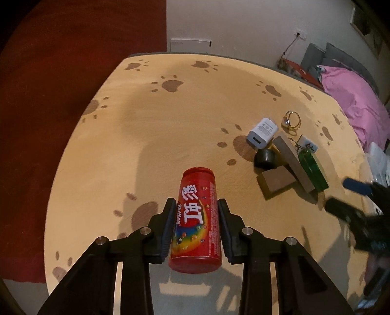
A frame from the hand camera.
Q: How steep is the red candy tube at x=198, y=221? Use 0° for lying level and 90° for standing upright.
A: 25°
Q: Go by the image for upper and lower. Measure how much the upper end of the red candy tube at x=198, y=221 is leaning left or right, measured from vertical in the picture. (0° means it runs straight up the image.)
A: right by 1°
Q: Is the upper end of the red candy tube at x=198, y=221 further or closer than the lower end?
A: further
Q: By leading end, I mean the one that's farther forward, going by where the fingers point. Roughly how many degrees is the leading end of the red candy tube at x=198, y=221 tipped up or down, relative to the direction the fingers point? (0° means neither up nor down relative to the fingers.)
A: up by 22°
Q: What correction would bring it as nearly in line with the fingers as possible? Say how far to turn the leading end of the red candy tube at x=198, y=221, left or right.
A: turn it left by 2°
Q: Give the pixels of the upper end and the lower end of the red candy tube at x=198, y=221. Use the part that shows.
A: x=199, y=167 and x=197, y=273
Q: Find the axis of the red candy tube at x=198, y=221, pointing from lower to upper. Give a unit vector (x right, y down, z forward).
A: [0.03, -0.57, 0.82]
